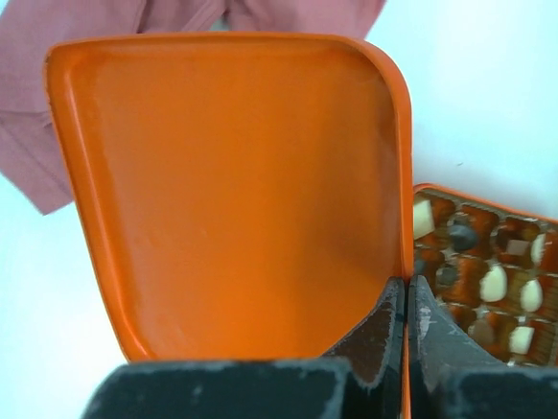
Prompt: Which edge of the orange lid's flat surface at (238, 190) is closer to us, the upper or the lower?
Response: Upper.

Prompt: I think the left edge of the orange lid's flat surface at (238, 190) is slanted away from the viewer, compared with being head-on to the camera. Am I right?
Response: Yes.

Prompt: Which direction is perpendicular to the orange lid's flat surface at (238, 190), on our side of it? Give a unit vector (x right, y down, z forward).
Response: (-0.43, 0.29, -0.86)

